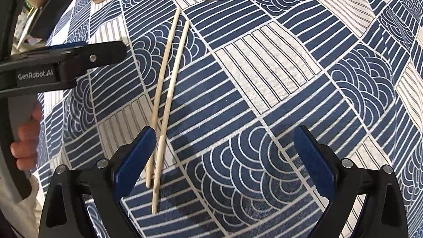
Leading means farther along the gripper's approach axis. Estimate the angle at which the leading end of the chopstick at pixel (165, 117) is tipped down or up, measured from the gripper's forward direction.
53 degrees up.
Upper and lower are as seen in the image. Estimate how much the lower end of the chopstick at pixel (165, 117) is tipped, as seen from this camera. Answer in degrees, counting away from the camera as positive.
-9
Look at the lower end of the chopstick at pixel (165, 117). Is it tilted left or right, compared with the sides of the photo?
Left.
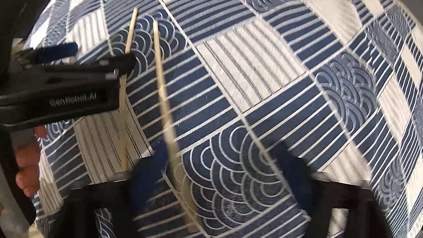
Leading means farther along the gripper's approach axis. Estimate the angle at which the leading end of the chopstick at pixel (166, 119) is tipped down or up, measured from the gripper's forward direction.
59 degrees up.
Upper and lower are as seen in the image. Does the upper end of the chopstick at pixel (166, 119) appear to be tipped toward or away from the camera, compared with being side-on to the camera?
Away from the camera.
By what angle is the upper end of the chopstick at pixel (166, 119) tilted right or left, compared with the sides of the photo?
10 degrees left.
